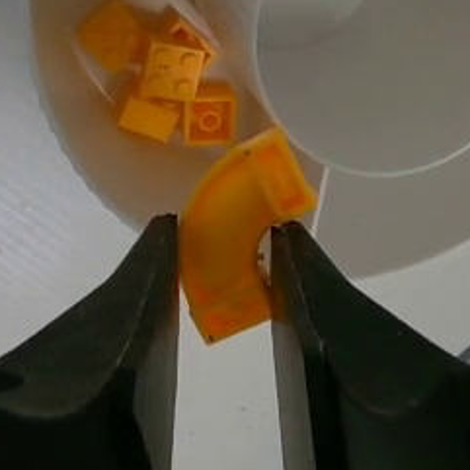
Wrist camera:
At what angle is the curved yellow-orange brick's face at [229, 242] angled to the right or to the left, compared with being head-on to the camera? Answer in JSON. {"direction": "left", "degrees": 7}
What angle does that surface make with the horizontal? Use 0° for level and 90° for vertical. 24°
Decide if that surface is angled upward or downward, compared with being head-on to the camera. down
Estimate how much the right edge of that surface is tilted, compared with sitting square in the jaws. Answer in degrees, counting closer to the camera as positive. 6
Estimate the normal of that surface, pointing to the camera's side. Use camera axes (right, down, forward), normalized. (-0.10, 0.24, -0.96)
